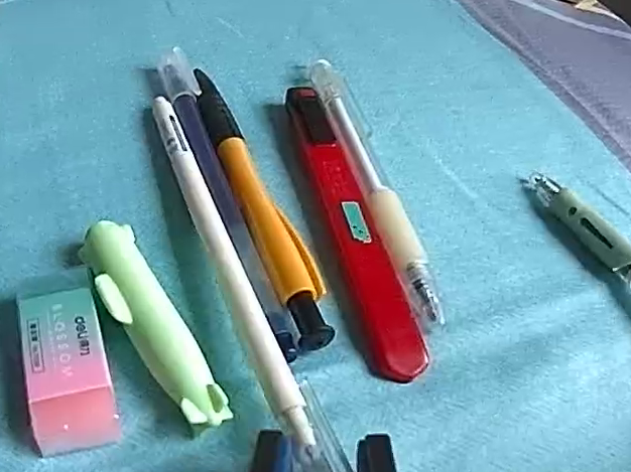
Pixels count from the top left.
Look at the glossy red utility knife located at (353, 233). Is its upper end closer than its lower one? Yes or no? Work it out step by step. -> Ends: upper (295, 86); lower (409, 381)
Axis, lower to upper (right, down, forward): (-0.25, -0.74, 0.63)
Result: no
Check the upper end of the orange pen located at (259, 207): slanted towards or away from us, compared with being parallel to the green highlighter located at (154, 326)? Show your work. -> Ends: upper (194, 70); lower (326, 345)
Axis, lower to upper (right, down, forward): (-0.38, -0.70, 0.61)
Other ends: upper (92, 225); lower (220, 426)
Other axis, lower to upper: (-0.59, -0.67, 0.46)
Result: away from us
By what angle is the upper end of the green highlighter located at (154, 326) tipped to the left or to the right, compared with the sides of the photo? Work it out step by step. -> Ends: upper (92, 225); lower (220, 426)
Result: to the left by 32°
